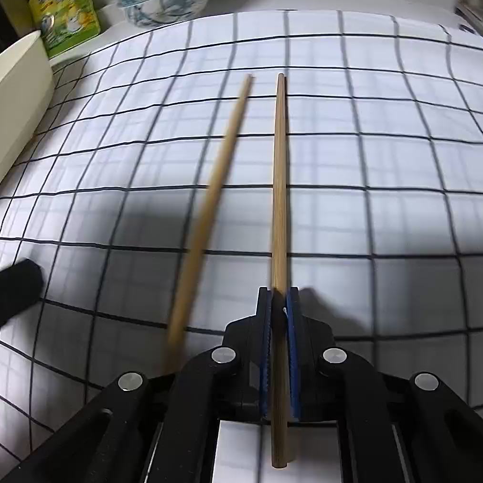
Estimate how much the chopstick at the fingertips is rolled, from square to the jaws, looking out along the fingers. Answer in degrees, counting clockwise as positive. 1
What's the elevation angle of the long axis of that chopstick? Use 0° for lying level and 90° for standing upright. 1°.
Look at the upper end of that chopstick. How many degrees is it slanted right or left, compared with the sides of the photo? 0°.
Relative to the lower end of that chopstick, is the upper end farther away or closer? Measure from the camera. Farther away.
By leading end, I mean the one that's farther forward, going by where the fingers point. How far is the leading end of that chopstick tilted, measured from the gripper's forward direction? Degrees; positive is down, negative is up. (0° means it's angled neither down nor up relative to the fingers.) -48
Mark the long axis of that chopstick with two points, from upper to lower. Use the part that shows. x=280, y=73 and x=278, y=467
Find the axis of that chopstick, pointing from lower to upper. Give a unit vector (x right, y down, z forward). [0.06, -0.91, 0.41]
